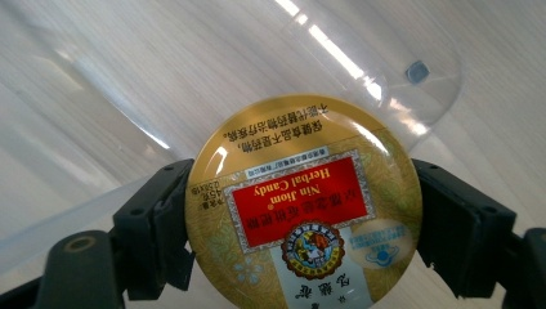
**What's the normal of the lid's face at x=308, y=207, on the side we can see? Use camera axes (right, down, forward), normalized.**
x=-0.01, y=0.04, z=-1.00

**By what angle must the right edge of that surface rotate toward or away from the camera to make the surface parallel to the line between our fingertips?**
Turn it 1° away from the camera

